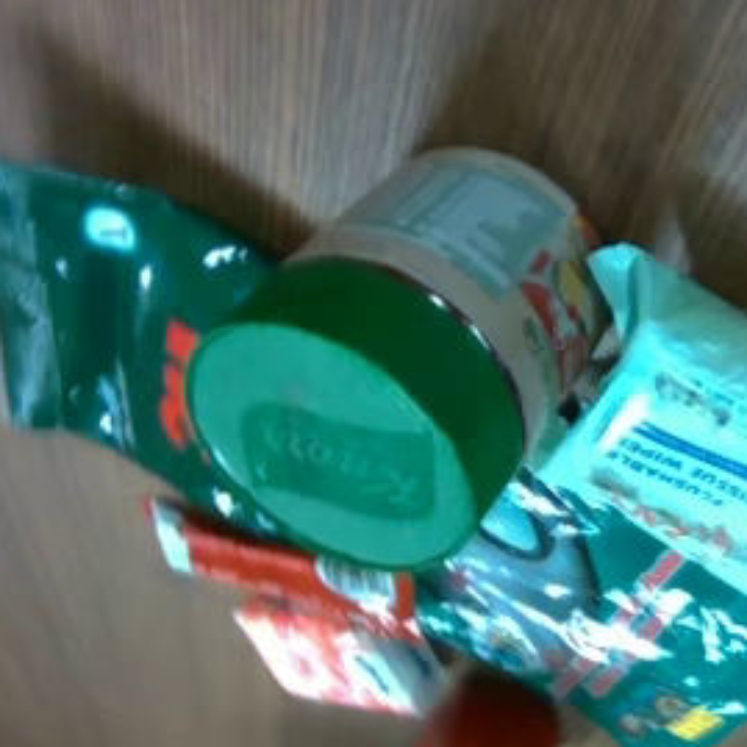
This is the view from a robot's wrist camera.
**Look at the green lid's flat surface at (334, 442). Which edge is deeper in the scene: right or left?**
left

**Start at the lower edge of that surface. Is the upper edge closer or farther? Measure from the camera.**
closer

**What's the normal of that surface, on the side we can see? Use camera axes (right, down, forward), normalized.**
(-0.51, 0.57, -0.65)

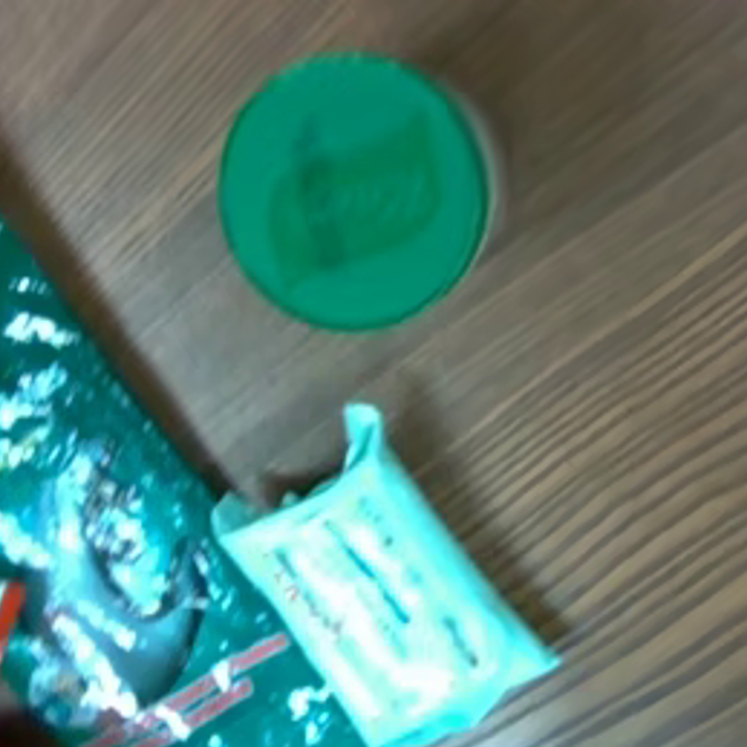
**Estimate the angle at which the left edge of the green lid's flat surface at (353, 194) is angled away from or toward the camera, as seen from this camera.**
13° away

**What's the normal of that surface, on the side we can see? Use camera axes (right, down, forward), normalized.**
(-0.21, 0.22, -0.95)

